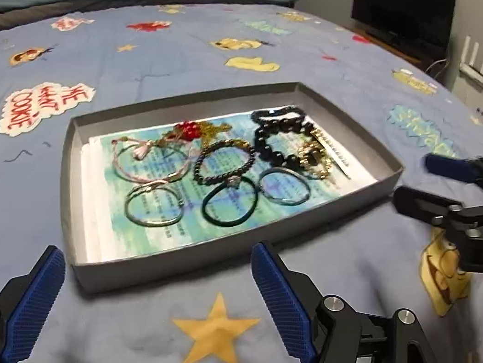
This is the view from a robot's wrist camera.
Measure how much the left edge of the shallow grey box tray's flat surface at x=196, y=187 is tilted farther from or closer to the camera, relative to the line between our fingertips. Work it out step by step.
Normal (right, down, forward): [0.13, -0.73, -0.67]
Line between the fingertips: [0.95, 0.00, 0.30]
Result: farther by 5 degrees

